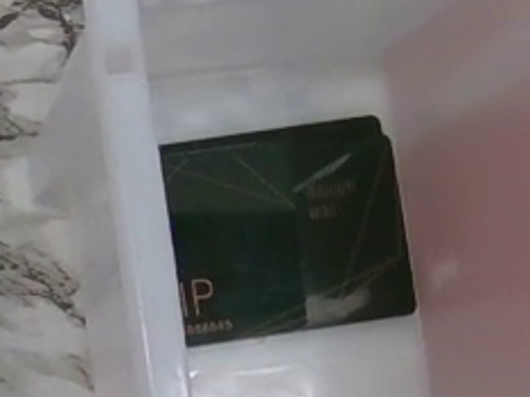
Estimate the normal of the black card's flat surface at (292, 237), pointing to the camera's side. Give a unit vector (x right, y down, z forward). (0.37, -0.26, -0.89)
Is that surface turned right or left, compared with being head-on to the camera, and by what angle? right by 24°
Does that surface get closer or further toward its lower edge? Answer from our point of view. closer
